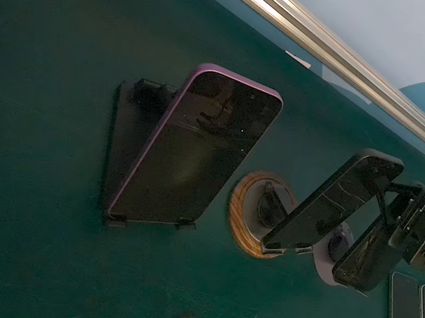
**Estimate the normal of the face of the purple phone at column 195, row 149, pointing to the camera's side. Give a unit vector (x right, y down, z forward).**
x=0.16, y=0.72, z=-0.67

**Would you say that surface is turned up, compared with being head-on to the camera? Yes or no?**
no

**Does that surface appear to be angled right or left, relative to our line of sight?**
right

